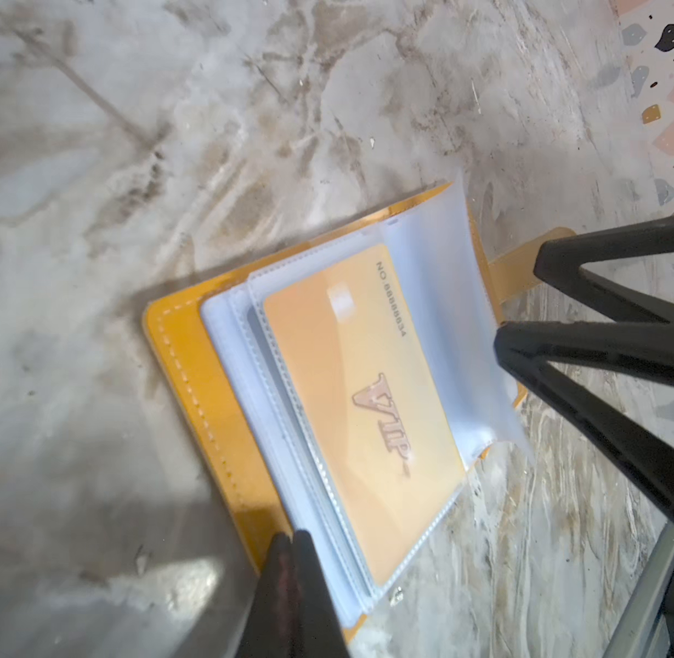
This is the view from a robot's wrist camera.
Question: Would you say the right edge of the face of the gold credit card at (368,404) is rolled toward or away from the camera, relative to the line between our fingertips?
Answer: away from the camera

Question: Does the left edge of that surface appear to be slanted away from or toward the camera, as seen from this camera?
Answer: toward the camera

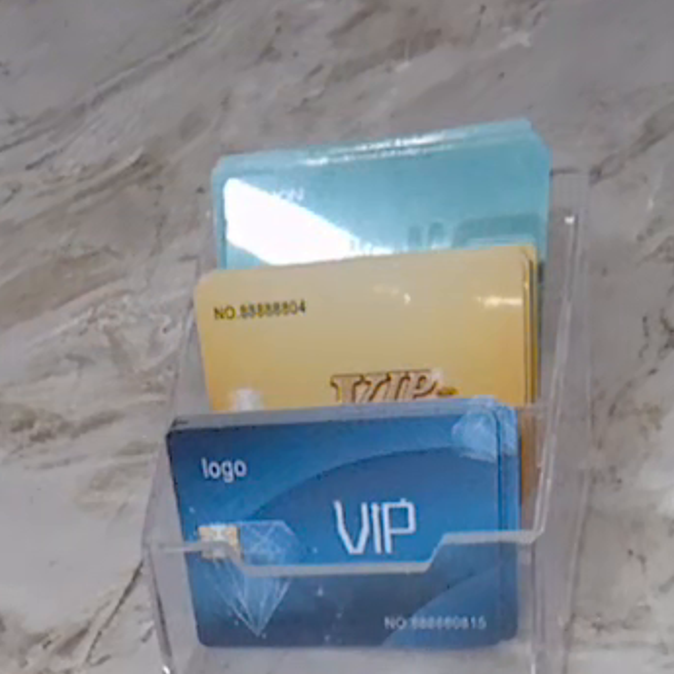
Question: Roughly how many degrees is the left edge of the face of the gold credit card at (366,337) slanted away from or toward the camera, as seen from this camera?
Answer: away from the camera by 16°

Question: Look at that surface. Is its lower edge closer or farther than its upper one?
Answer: closer

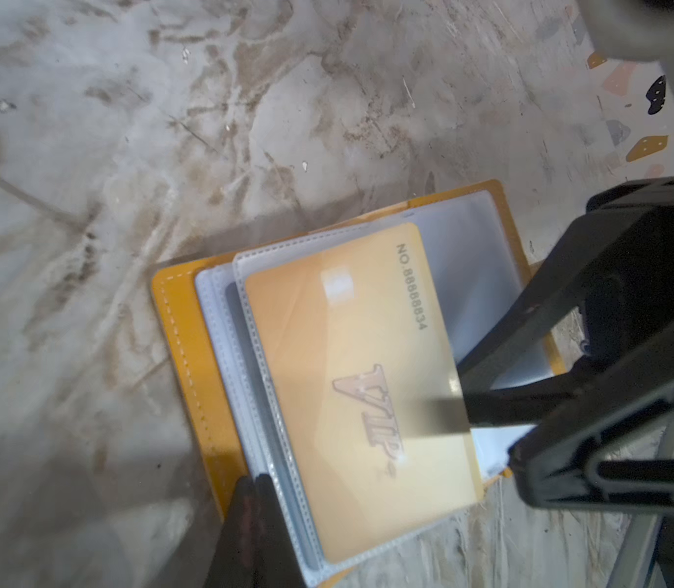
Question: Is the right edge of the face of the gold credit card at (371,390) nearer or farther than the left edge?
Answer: farther

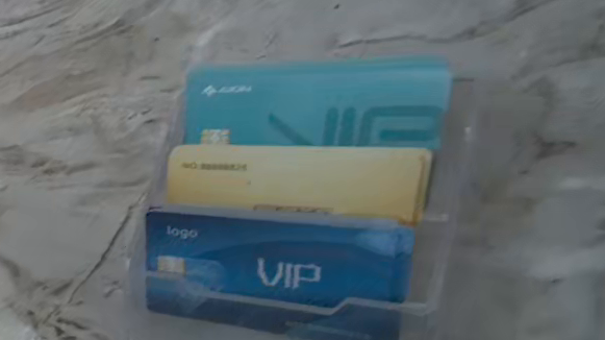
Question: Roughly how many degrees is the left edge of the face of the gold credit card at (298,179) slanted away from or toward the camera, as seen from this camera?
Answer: away from the camera by 8°

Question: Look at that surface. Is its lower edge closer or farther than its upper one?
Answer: closer

